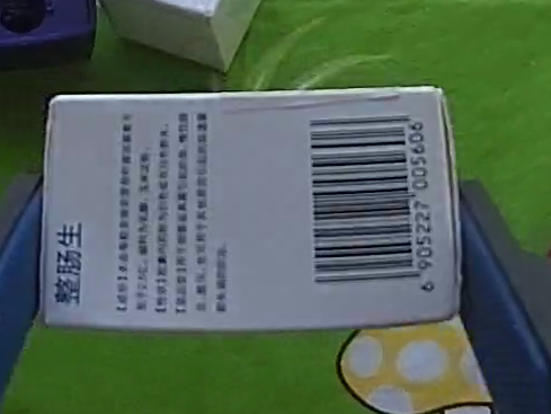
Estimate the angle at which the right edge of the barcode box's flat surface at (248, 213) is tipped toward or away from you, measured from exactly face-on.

toward by 5°

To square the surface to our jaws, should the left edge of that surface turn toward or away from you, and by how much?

turn it toward me by 5°

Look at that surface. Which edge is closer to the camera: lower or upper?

lower

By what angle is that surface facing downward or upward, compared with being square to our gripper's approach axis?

up by 41°

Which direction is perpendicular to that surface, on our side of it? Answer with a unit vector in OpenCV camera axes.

x=-0.05, y=-0.16, z=-0.99

